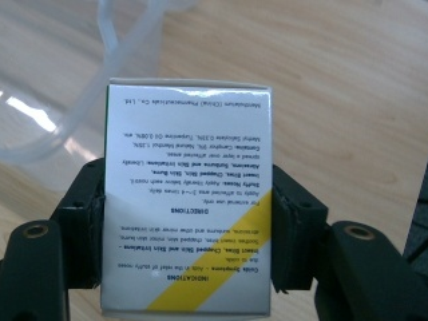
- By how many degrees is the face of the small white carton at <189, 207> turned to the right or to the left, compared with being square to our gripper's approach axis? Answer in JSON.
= {"direction": "left", "degrees": 3}
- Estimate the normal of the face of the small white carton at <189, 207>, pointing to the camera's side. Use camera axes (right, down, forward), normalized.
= (0.17, -0.09, -0.98)
